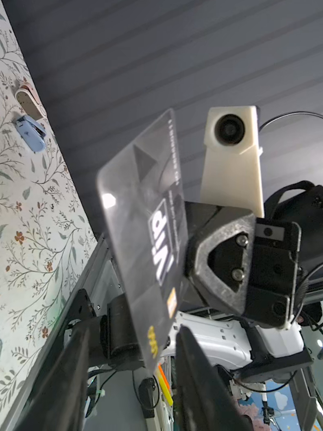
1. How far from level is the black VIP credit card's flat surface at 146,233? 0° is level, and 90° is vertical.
29 degrees
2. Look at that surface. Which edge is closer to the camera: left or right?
Left
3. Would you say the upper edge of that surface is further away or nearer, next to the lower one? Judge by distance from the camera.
Nearer
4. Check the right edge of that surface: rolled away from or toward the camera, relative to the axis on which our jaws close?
Away
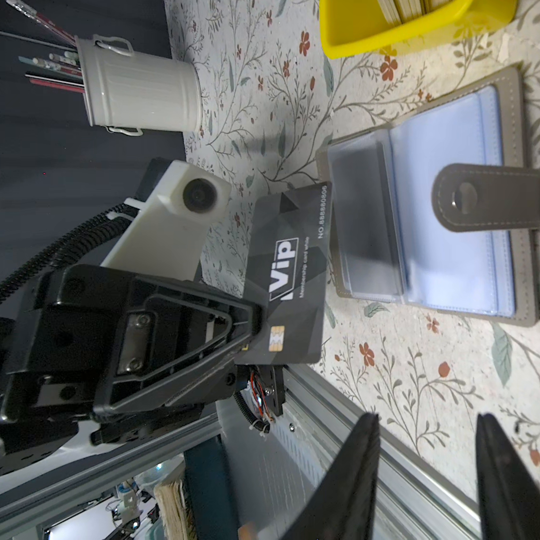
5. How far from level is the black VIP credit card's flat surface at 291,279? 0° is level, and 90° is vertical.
31 degrees
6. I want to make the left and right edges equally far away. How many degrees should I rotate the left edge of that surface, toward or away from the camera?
Turn it toward the camera by 45 degrees
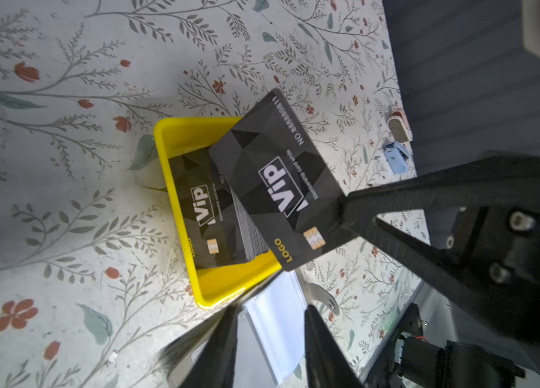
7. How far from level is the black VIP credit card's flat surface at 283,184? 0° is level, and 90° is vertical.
57 degrees
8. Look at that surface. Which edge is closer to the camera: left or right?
Right
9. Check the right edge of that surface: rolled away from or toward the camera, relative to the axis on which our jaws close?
Toward
